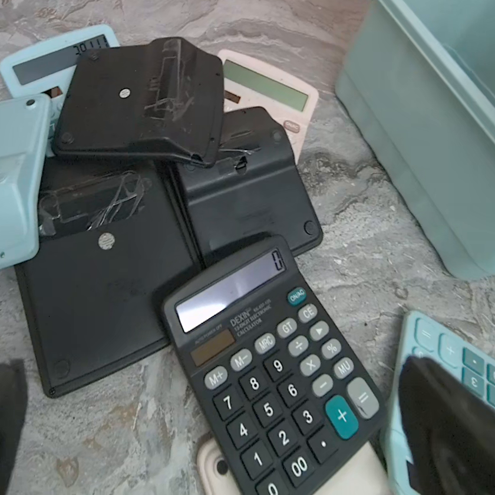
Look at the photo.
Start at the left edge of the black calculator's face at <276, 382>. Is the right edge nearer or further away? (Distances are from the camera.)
further away
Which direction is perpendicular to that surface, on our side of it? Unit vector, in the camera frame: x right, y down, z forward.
[0.22, -0.42, -0.88]
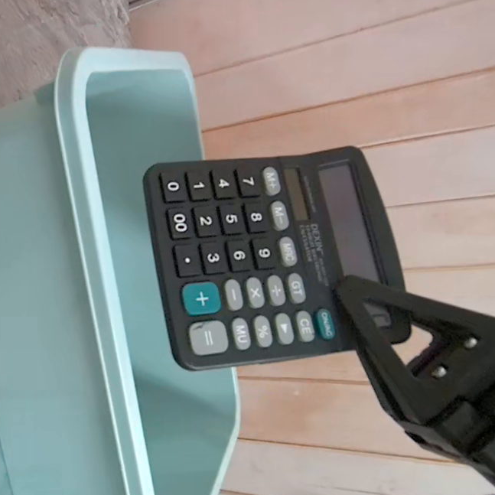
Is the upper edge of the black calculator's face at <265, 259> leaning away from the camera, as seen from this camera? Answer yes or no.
yes
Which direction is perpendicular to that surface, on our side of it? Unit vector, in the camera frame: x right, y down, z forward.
[0.51, -0.26, -0.82]
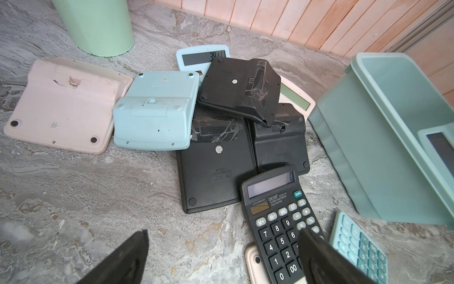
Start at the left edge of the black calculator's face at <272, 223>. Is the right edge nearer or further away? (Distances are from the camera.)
further away
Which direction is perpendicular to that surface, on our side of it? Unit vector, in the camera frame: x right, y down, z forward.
[0.26, -0.47, -0.84]
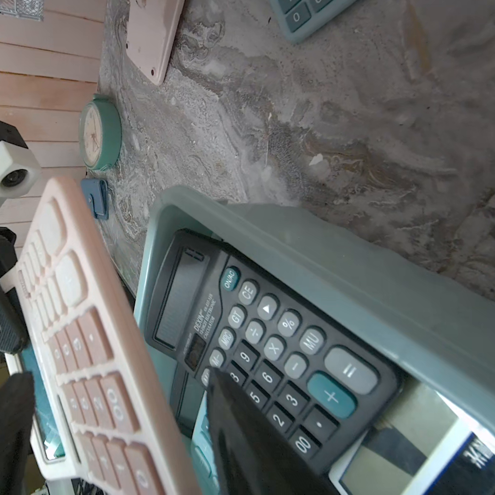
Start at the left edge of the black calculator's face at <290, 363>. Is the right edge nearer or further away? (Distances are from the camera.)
nearer
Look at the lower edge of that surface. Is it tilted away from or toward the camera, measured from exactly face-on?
away
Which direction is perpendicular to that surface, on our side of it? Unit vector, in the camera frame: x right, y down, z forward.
[-0.49, 0.29, -0.82]
